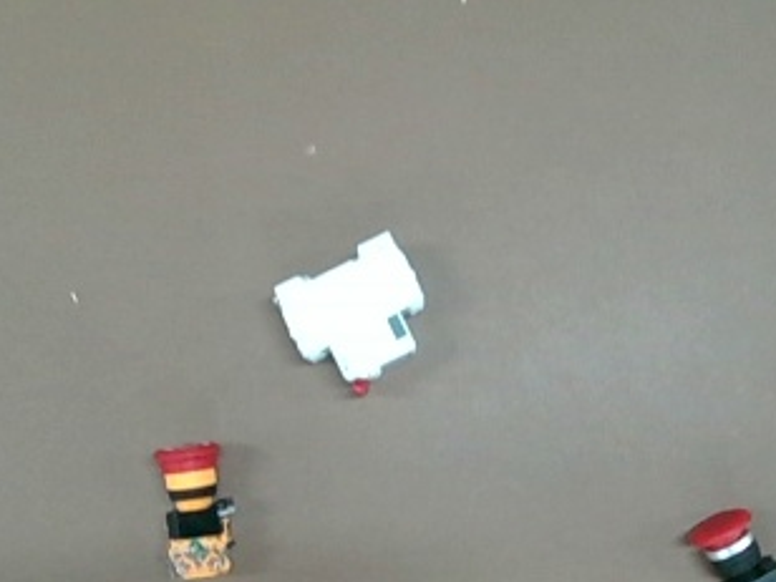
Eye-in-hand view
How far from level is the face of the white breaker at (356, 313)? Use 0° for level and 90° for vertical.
1°

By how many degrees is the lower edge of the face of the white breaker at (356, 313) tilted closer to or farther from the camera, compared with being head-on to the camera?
6° closer

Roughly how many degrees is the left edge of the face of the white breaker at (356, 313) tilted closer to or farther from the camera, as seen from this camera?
5° farther

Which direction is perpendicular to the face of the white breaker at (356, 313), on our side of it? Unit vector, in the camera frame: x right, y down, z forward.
x=-0.06, y=-0.13, z=-0.99

